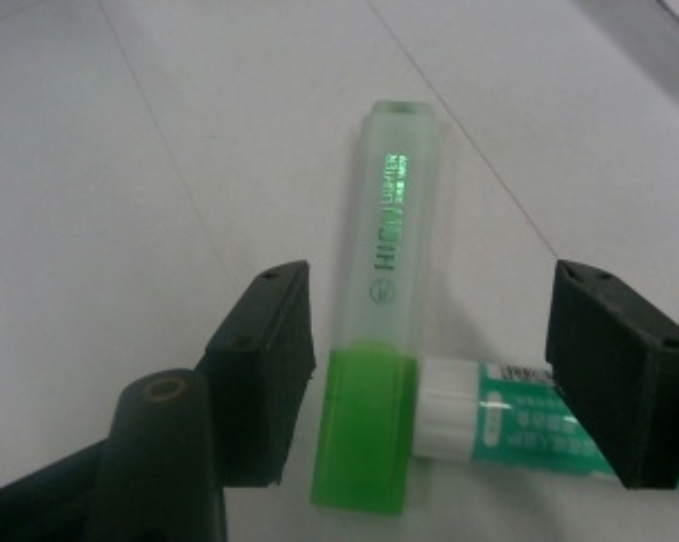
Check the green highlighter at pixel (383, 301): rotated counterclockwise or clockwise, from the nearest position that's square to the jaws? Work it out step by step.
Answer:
Ends: upper (407, 102); lower (357, 509)
Axis, lower to upper (right, down, forward): [0.15, -0.94, 0.30]
Fingers: [0.09, -0.31, 0.95]
Result: clockwise
